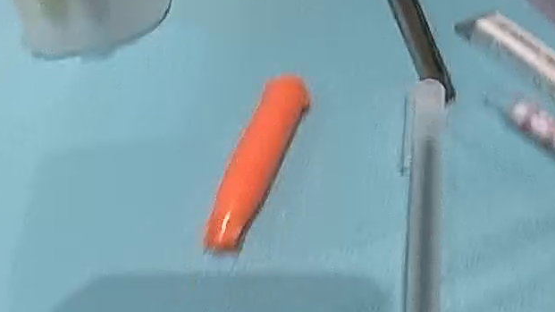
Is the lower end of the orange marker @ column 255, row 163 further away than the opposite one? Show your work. Ends: lower column 218, row 253; upper column 295, row 75
Axis, upper to lower (right, down, forward): (-0.29, 0.74, -0.61)
Result: No.
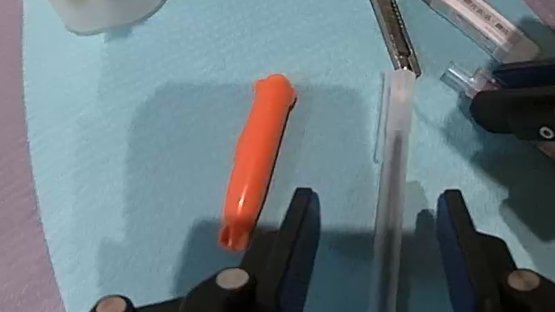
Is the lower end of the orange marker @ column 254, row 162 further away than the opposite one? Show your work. Ends: lower column 230, row 249; upper column 281, row 75
Axis, upper to lower (right, down, forward): (-0.27, 0.92, -0.30)
Result: No.
